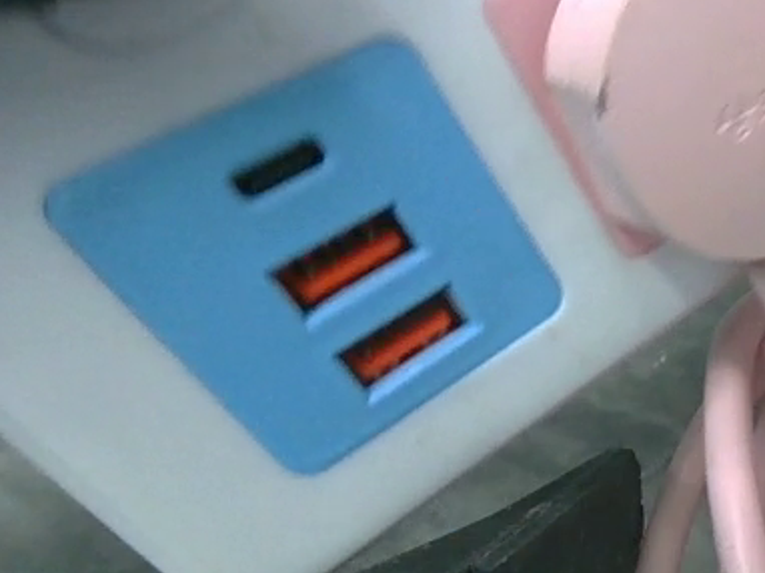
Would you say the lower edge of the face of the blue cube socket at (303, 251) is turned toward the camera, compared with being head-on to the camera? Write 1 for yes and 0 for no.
0
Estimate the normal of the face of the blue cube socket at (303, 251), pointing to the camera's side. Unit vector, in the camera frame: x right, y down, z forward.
x=0.20, y=0.21, z=-0.96
